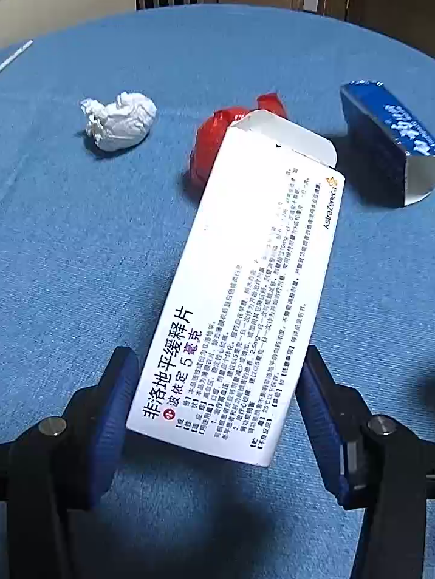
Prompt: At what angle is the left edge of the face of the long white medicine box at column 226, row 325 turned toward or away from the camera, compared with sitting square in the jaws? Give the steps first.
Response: Normal (right, down, forward): x=0.09, y=-0.19, z=-0.98
Line between the fingertips: x=1.00, y=0.00, z=0.03
Result: 3 degrees toward the camera.

